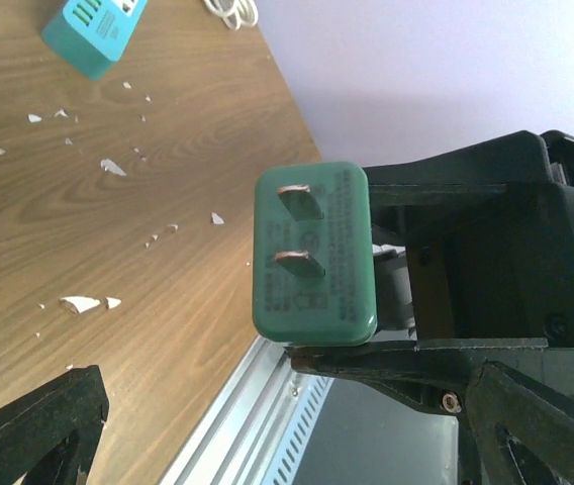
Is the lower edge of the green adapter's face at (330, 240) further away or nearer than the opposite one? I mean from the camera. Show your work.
Normal (right, down, forward): x=-0.11, y=-0.27, z=-0.96
Result: nearer
